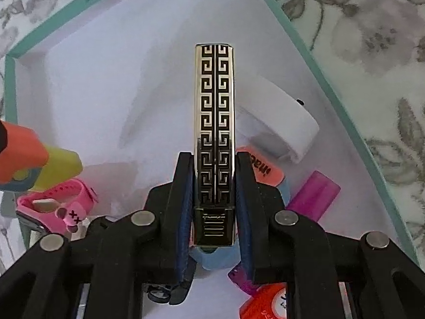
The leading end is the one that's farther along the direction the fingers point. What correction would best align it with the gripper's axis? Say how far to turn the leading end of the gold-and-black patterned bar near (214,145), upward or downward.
Turn it downward by 60°
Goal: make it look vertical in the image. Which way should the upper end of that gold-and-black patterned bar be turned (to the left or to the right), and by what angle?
Turn it to the right by 1°
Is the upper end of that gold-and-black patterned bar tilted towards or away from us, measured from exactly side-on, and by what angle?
Away from us by 3°
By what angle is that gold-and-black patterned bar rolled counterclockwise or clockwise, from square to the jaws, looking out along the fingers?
Counterclockwise by 1°
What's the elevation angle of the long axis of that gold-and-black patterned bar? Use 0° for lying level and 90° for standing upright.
8°
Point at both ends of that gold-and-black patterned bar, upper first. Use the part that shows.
(213,44) and (215,247)
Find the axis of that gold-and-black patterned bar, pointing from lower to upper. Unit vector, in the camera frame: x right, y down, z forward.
[-0.01, -1.00, 0.00]
